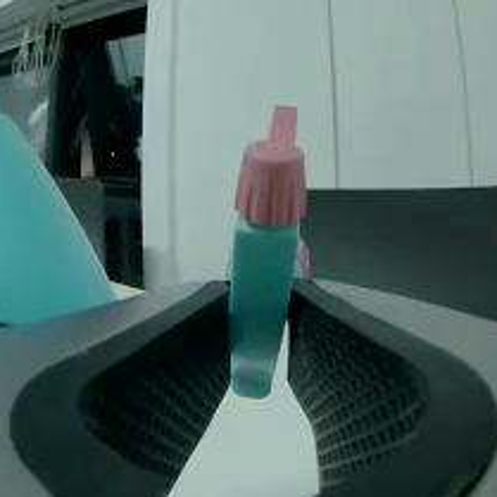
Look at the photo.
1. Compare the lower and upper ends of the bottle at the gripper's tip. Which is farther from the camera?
Lower.
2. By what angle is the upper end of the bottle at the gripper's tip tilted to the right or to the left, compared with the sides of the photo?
Right by 9 degrees.
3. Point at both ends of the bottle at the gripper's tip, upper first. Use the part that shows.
(289, 107) and (242, 396)
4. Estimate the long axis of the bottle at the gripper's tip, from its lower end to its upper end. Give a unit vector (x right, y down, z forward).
(0.11, -0.79, -0.61)
